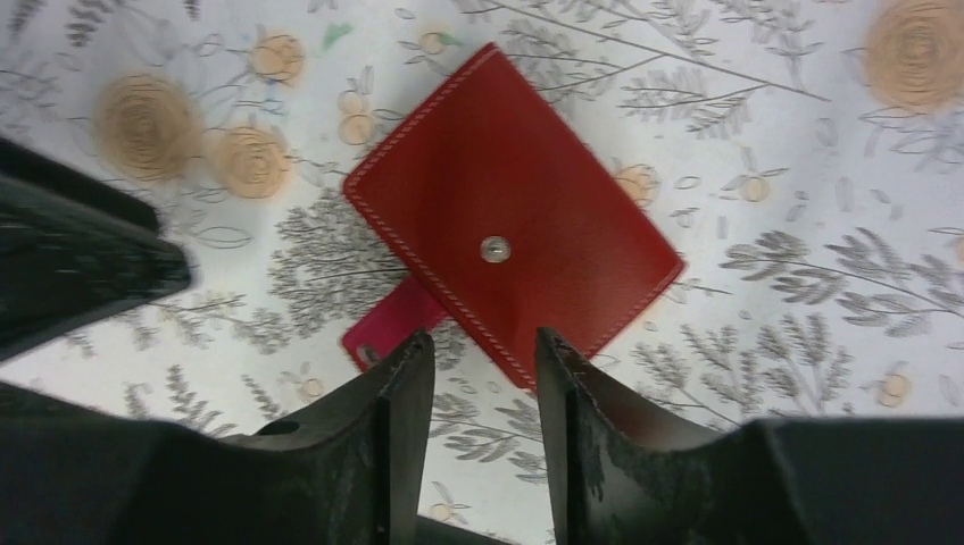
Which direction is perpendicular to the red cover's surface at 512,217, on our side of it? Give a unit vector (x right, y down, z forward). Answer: x=0.02, y=0.07, z=-1.00
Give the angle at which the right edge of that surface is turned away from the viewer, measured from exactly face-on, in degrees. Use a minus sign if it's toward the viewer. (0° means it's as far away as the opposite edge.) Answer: 5
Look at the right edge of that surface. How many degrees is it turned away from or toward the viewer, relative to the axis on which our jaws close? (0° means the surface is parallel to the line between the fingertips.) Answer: away by 2 degrees
